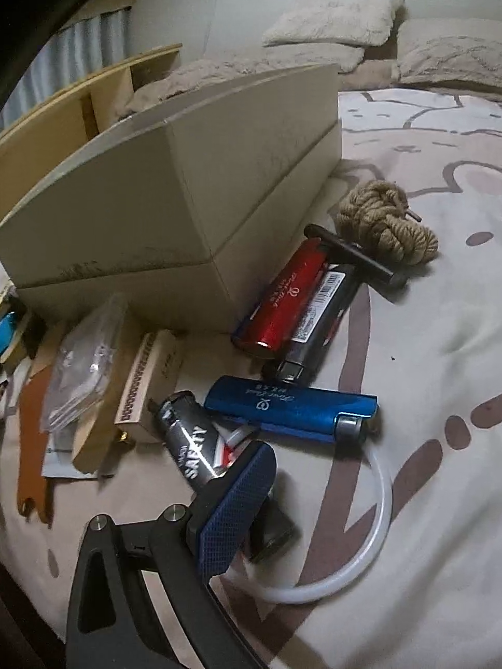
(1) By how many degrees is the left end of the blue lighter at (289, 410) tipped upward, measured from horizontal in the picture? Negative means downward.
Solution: 12
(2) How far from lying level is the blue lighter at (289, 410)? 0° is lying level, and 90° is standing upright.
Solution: 2 degrees
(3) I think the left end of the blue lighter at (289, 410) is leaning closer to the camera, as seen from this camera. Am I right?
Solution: No
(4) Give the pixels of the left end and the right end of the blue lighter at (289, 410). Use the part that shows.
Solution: (206, 391) and (375, 426)
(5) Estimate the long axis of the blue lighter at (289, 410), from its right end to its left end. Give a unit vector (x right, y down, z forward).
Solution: (-0.81, -0.10, 0.57)
